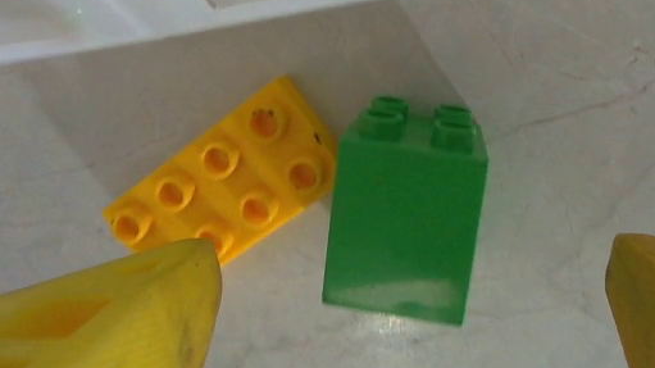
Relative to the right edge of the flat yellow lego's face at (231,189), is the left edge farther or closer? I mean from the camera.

farther

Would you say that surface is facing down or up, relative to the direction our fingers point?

up

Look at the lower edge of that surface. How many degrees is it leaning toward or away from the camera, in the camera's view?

away from the camera by 19 deg

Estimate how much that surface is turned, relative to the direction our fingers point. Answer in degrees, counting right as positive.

-7

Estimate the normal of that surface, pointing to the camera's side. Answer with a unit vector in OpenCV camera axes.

[-0.26, 0.29, -0.92]

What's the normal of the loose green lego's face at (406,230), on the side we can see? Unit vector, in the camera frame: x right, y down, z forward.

[-0.24, 0.34, -0.91]

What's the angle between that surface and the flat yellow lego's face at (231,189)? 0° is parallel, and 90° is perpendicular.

3 deg

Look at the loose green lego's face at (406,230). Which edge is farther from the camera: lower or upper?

the lower edge

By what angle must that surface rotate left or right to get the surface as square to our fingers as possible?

turn it right by 5 deg

